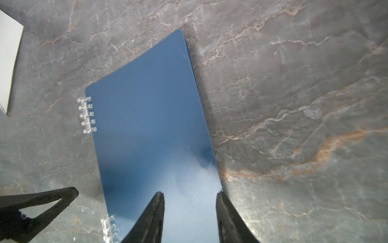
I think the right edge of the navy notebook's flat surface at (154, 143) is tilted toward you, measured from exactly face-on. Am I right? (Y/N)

Y

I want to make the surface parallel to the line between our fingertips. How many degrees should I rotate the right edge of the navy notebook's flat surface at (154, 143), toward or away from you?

Turn it away from me by 21 deg

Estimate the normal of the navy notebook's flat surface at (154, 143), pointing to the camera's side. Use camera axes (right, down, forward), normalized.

(-0.33, 0.04, -0.94)

